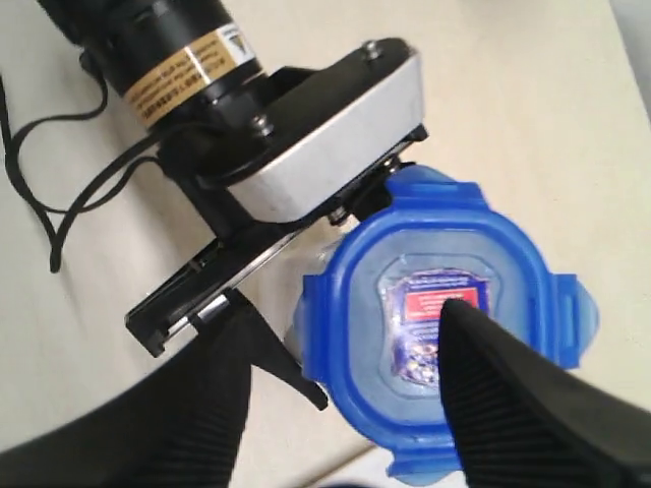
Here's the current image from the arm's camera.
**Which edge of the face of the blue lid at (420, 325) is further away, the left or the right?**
right

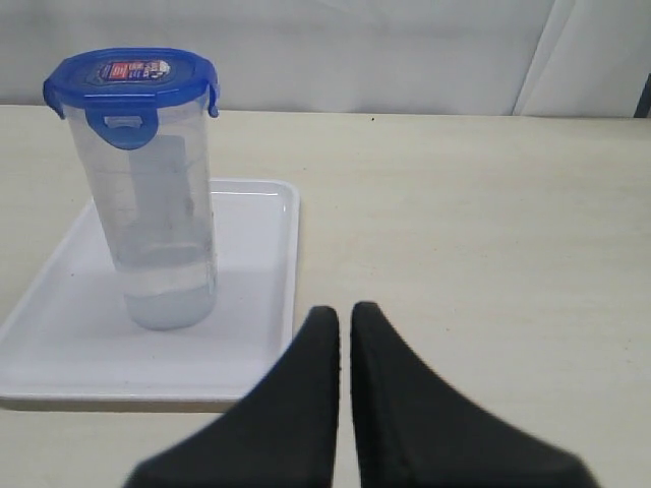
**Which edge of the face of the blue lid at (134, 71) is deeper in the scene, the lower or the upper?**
upper

